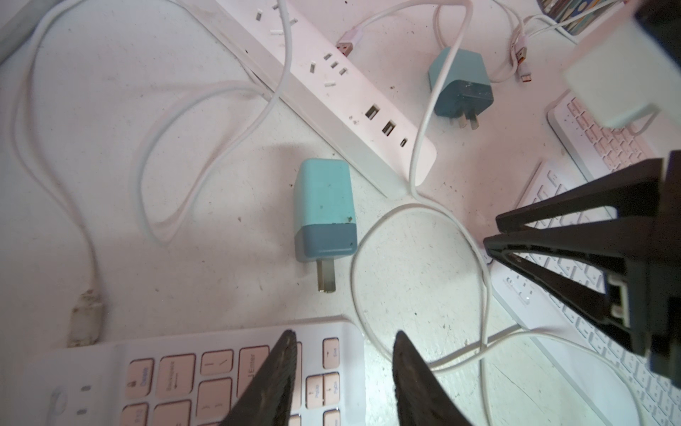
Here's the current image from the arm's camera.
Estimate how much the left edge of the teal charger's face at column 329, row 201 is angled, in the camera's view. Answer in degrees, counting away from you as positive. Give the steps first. Normal (right, down, forward): [0.27, -0.26, -0.93]
Result: -13
